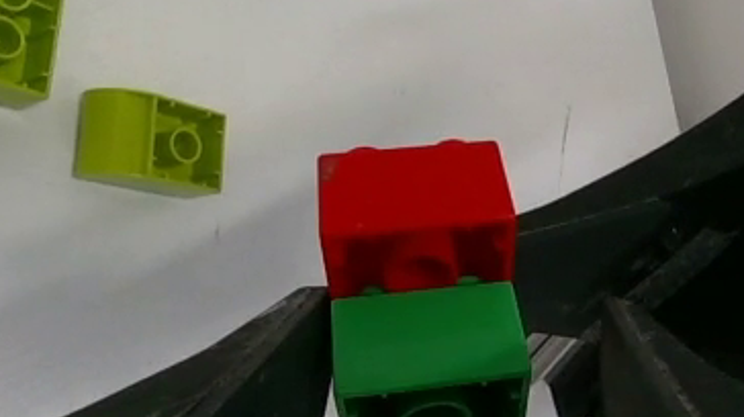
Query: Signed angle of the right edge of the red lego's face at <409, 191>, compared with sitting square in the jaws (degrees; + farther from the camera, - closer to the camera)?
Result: 1
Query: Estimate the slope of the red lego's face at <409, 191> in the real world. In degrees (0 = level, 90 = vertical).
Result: 62°.
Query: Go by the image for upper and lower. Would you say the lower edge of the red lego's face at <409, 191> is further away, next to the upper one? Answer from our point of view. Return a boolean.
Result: False
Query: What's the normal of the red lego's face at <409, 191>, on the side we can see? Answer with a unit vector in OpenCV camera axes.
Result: (-0.08, -0.73, -0.68)
